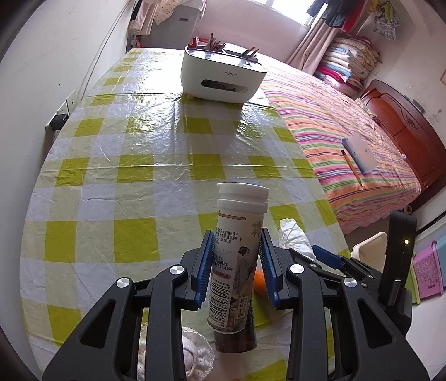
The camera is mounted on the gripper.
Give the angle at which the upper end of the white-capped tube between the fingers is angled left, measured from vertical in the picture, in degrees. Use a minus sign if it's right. -7
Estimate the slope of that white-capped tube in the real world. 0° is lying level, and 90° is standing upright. 35 degrees
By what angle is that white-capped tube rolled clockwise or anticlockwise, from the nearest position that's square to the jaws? 7 degrees clockwise
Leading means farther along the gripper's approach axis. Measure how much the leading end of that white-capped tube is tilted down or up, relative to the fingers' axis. 75 degrees up
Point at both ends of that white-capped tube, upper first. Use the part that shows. (244,183) and (225,334)
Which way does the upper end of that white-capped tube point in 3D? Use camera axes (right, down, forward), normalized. [0.12, -0.99, 0.00]
